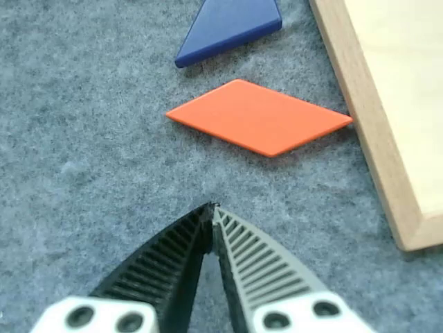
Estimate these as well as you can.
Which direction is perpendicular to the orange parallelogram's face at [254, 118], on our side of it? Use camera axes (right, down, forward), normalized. [-0.17, -0.04, -0.98]
